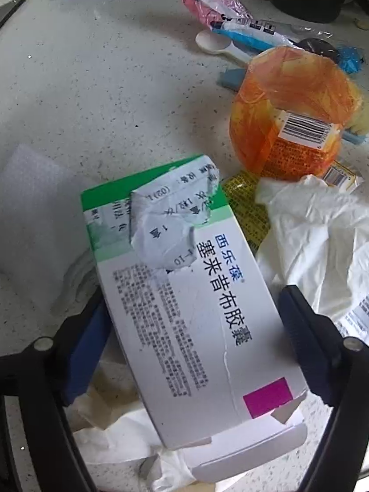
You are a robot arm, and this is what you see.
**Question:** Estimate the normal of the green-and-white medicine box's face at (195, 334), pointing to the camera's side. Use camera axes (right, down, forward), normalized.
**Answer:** x=-0.02, y=-0.29, z=-0.96

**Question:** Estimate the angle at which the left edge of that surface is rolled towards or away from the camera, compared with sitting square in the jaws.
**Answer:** 2° towards the camera

